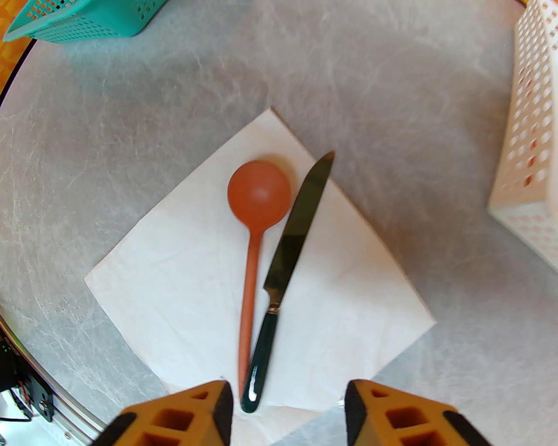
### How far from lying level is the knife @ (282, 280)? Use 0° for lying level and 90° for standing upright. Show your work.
Ends: upper (319, 147); lower (243, 411)
Axis, lower to upper (right, down, forward): x=0.27, y=-0.96, z=0.07
Up: x=-0.11, y=-0.07, z=-0.99
Result: 2 degrees.

